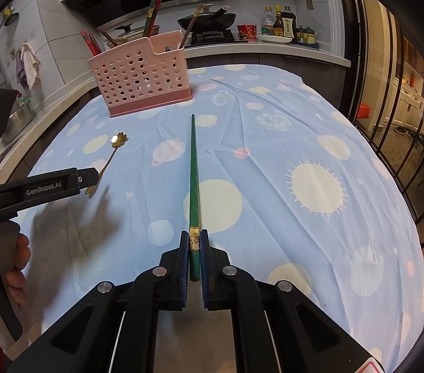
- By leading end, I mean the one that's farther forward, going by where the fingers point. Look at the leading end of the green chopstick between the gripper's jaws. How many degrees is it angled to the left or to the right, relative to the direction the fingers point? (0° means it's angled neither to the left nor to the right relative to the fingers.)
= To the left by 1°.
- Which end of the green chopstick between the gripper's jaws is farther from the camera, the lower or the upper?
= The upper end.
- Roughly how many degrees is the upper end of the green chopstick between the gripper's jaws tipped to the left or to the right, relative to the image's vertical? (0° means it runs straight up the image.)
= To the left by 1°.
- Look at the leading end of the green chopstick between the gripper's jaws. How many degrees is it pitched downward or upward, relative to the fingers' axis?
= Upward by 34°.
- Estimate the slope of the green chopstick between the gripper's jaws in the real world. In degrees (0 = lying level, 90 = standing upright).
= 4°.
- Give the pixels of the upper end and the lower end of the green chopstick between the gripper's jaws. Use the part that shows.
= column 193, row 114 and column 195, row 281
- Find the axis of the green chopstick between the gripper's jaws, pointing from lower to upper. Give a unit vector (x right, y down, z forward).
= x=-0.08, y=-0.72, z=0.69
